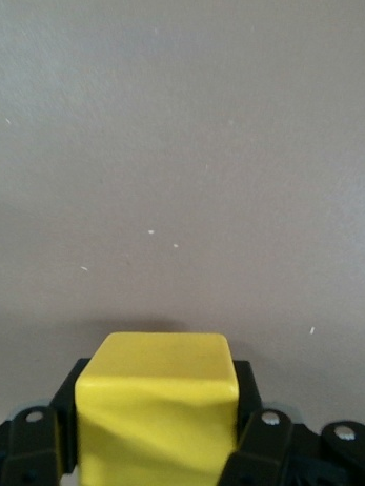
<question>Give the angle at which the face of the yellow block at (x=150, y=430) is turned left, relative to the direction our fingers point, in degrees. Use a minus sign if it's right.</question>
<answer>0</answer>
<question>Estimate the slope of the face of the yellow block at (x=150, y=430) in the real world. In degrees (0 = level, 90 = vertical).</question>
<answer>3°</answer>
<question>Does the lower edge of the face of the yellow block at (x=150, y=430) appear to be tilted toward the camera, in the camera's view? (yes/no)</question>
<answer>no</answer>
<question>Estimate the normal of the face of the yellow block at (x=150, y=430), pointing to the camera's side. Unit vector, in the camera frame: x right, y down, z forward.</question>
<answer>[-0.01, 0.09, -1.00]</answer>
